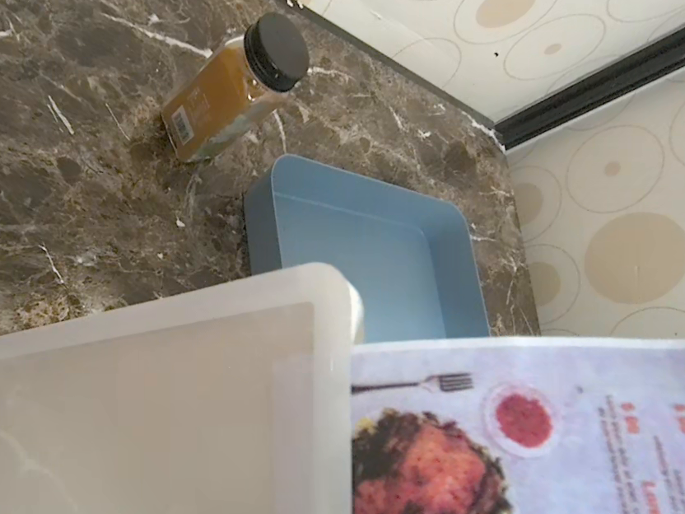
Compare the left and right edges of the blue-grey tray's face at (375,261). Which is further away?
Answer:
the right edge
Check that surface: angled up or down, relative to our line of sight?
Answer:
up
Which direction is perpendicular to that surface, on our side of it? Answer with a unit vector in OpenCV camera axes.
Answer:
[0.76, -0.29, -0.58]
